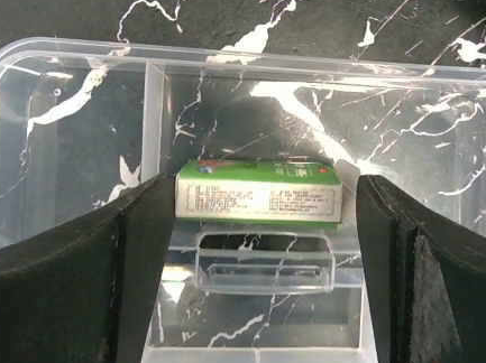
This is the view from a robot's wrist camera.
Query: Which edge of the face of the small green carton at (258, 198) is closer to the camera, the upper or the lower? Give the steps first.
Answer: Normal (right, down, forward): x=-0.03, y=0.16, z=-0.99
Result: The upper edge.
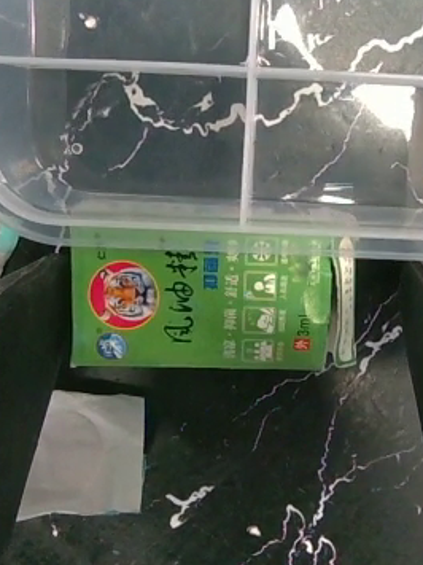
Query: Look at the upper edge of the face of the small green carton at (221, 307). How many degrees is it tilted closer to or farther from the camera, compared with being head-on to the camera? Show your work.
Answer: Normal (right, down, forward): x=-0.06, y=0.35, z=-0.94
Result: Closer to the camera by 23°.
